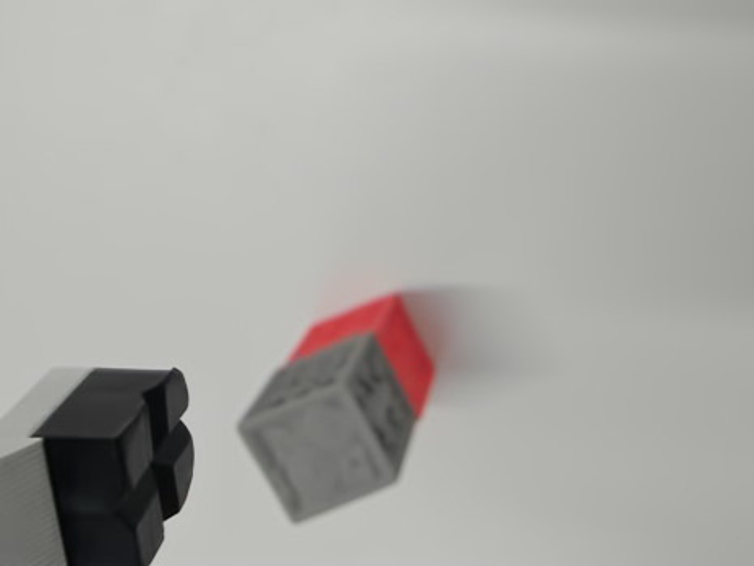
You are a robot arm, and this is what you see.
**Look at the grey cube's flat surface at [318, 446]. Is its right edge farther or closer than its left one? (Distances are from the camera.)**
Closer.

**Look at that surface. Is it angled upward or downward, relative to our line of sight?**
Downward.

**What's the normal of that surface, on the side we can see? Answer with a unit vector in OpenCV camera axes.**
x=-0.22, y=0.33, z=-0.92

